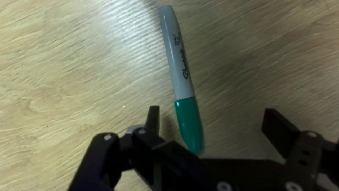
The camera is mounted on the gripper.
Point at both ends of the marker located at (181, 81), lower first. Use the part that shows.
(195, 153) and (165, 4)
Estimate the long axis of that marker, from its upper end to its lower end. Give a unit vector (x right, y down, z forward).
(0.20, 0.98, -0.02)
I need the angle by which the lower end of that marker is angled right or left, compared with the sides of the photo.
right by 11°
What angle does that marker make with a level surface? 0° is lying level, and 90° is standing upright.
4°
